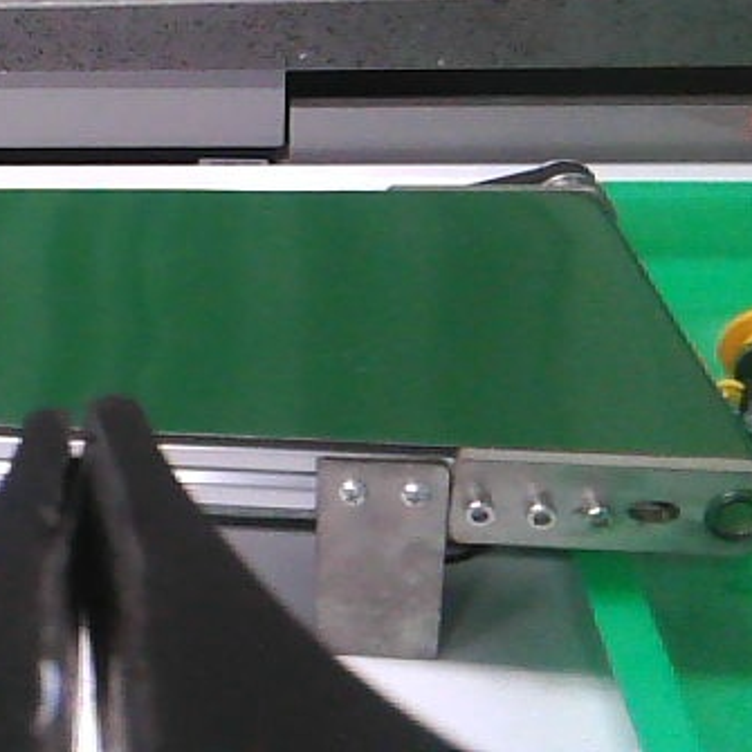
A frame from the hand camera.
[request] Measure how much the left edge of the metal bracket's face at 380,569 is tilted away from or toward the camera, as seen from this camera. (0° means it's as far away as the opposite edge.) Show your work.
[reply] Normal (right, down, forward): (0.08, 0.59, -0.80)
Result: 5° toward the camera
